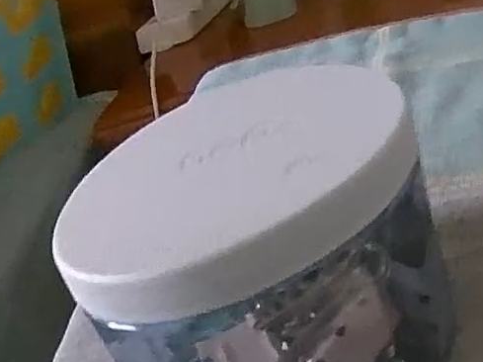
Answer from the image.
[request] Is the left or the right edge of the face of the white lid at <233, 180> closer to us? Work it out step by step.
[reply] Normal (right, down, forward): (-0.34, -0.84, -0.43)
Result: The right edge
